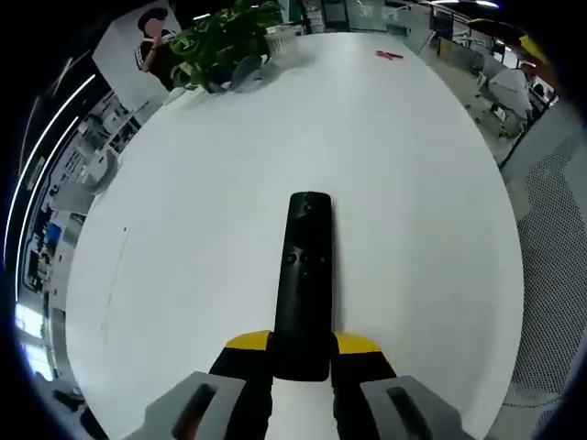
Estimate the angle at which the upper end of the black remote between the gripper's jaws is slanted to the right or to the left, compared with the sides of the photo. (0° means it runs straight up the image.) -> 5° to the right
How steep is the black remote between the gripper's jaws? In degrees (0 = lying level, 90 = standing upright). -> 6°
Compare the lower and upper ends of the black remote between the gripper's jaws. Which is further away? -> The upper end
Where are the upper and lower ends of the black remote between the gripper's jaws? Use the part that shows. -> (312,192) and (297,381)
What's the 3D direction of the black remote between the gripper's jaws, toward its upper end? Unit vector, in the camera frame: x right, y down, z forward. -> [0.11, -0.83, 0.55]
